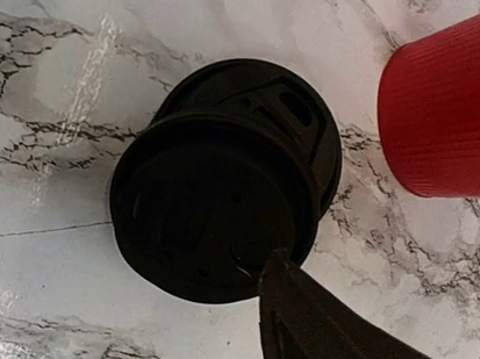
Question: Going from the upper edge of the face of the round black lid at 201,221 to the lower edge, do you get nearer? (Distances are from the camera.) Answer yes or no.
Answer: no

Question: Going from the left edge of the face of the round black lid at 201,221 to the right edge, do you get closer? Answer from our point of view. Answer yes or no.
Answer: yes

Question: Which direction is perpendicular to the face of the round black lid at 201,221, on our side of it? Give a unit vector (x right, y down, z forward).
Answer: x=-0.07, y=0.39, z=-0.92

